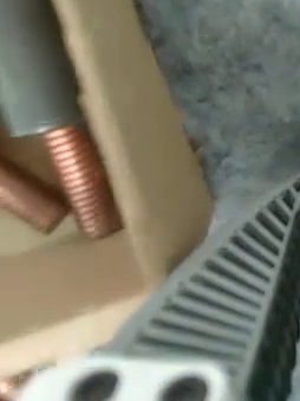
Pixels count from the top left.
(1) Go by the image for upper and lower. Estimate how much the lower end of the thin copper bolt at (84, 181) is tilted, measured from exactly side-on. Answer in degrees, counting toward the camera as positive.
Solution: -12
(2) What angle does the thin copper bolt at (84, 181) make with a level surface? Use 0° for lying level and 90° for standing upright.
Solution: 0°
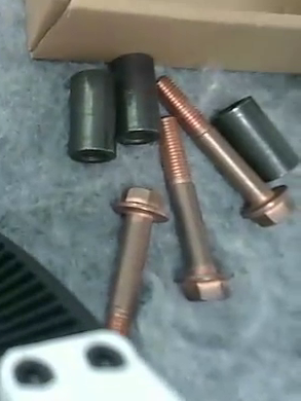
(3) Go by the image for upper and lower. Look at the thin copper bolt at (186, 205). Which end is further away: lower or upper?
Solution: upper
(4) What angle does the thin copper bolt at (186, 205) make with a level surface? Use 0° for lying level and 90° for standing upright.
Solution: 3°
